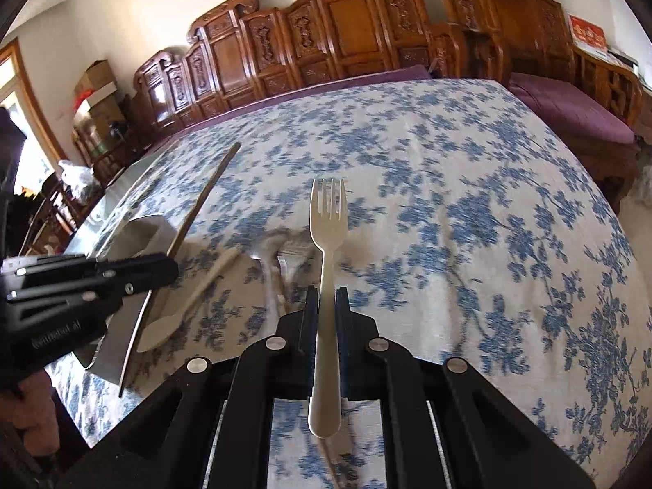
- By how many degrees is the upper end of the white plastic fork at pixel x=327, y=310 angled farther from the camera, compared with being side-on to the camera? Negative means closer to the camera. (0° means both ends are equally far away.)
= 45
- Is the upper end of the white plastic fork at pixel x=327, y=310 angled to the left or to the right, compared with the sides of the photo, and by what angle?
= 0 degrees
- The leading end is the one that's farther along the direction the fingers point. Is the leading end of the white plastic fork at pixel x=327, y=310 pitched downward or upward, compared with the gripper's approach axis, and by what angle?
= upward by 24 degrees
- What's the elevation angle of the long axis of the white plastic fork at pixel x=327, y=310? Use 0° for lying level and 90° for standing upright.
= 8 degrees
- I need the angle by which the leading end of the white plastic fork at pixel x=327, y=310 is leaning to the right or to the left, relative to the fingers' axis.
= 0 degrees
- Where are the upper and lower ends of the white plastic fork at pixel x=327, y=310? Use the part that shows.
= x=327, y=179 and x=326, y=438
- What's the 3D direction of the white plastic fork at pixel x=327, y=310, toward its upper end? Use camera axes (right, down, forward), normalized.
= [0.01, -0.67, 0.74]
